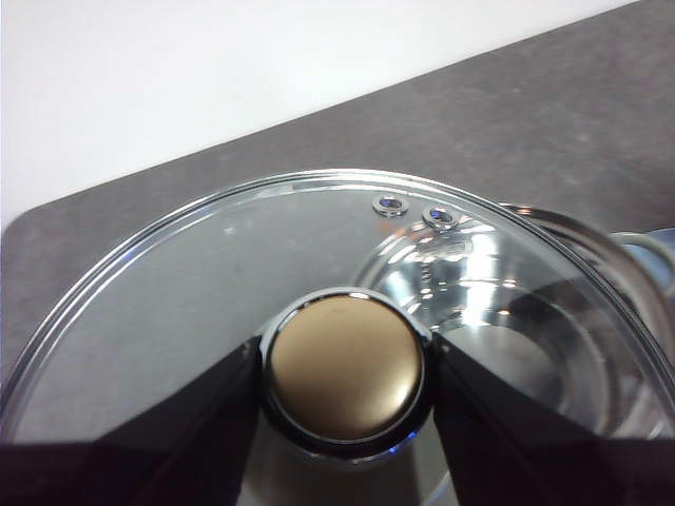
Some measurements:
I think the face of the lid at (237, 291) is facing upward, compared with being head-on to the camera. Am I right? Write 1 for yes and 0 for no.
1

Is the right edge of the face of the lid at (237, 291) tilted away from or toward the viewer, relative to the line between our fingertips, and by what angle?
0 degrees

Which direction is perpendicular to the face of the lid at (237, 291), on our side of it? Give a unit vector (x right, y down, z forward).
[-0.02, -0.49, -0.87]

